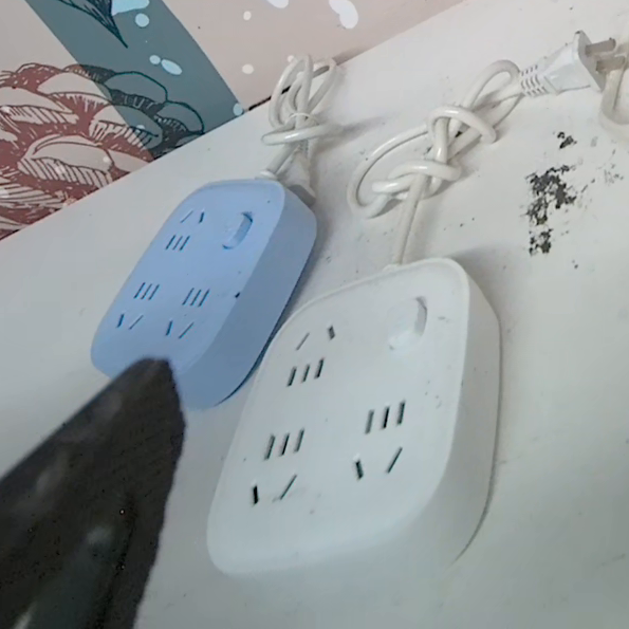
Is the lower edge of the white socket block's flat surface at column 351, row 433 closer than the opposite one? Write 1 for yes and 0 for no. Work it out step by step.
Normal (right, down, forward): x=-0.58, y=-0.56, z=-0.59
Result: 1
